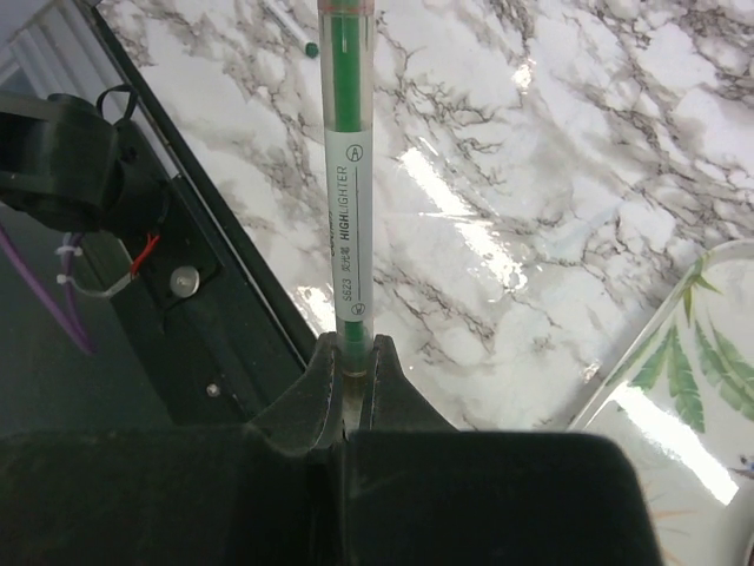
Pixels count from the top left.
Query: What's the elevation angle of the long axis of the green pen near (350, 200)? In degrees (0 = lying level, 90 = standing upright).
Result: 41 degrees.
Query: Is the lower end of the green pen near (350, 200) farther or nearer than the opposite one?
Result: Farther.
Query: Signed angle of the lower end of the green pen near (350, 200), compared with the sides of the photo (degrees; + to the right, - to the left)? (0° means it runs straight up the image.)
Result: 2
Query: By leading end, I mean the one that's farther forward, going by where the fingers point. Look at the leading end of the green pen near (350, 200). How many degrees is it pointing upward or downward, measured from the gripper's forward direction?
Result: Upward by 74 degrees.
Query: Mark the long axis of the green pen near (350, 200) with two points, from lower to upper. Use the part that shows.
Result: (355, 375) and (344, 0)
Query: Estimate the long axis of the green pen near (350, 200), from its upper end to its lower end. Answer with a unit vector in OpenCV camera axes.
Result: [0.00, 0.84, 0.55]
